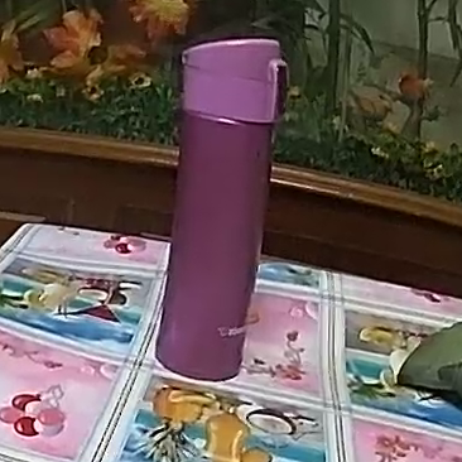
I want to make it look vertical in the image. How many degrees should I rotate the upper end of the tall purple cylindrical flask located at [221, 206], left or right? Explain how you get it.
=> Ends: upper [234, 33]; lower [194, 379]
Result: turn it 6° left
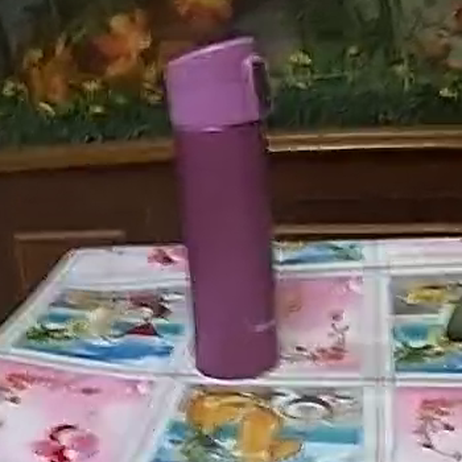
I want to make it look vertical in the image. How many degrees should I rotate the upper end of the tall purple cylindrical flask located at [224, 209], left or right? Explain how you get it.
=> Ends: upper [206, 41]; lower [233, 379]
Result: turn it 5° right
